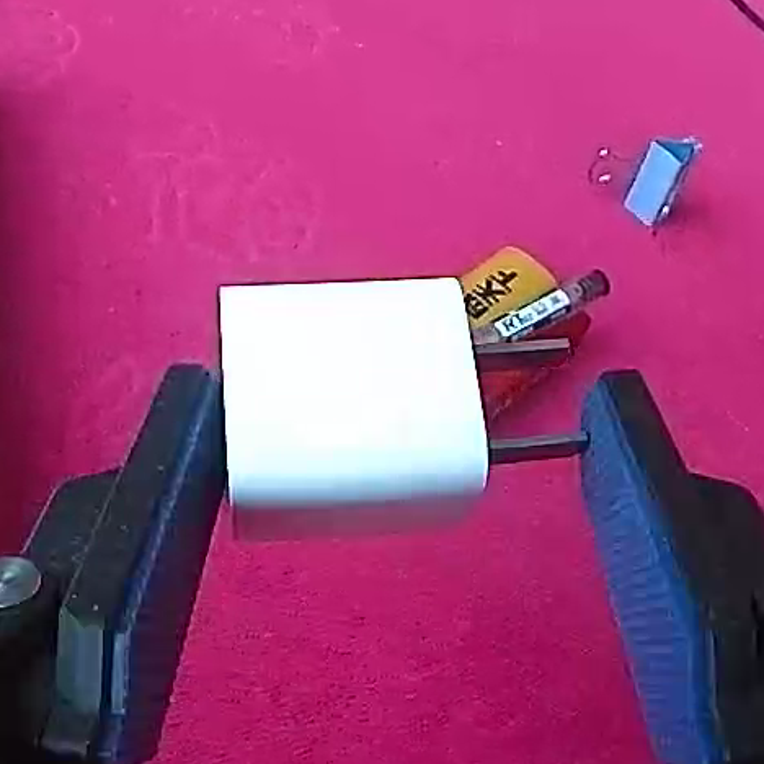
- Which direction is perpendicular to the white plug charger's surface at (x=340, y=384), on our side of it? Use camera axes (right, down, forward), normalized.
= (0.10, -0.37, -0.93)
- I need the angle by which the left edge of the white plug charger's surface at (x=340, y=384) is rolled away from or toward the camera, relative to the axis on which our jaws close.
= toward the camera by 6 degrees
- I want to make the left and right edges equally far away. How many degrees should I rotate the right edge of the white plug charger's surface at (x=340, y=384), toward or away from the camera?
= turn it toward the camera by 4 degrees
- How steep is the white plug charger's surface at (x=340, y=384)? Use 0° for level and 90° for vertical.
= 20 degrees
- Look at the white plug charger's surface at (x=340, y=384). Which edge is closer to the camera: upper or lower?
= the lower edge
